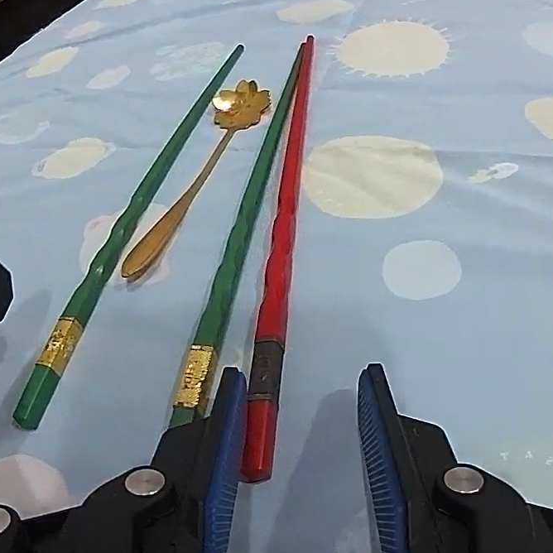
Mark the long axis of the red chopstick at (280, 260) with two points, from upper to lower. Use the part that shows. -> (310, 37) and (252, 484)
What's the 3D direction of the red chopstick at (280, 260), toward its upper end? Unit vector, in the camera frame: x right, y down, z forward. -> (0.10, -0.76, 0.64)
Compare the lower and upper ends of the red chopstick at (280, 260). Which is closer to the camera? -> lower
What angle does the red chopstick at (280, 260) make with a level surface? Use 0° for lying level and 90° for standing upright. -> 0 deg
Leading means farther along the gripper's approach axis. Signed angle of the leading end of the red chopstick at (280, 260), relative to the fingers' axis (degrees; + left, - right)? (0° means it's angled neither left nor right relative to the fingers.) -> -4
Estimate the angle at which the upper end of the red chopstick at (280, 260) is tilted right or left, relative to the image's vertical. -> right by 7 deg
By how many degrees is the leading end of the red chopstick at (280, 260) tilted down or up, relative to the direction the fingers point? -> up by 33 deg
